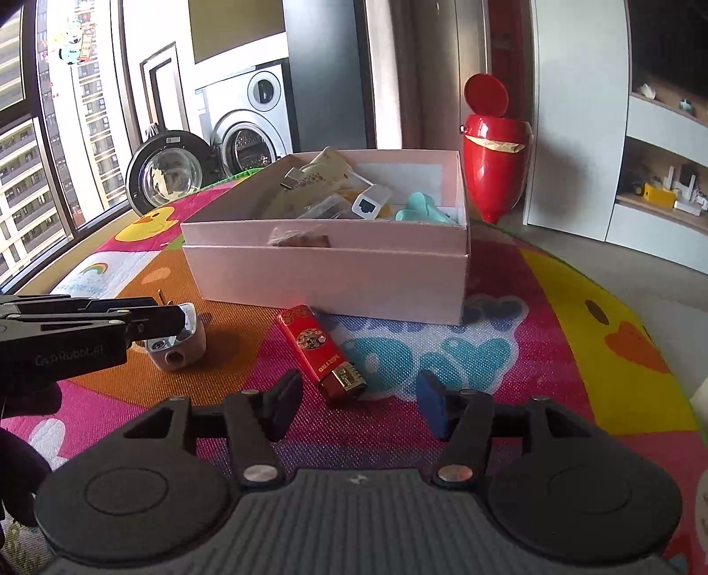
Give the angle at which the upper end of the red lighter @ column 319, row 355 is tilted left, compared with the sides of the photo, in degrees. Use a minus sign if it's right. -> 35
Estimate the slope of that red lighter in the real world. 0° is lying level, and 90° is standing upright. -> 2°
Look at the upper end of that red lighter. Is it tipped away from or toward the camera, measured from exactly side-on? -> away
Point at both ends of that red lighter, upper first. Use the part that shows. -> column 287, row 308 and column 352, row 400
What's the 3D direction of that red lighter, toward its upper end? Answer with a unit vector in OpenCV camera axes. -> x=-0.50, y=-0.48, z=0.72
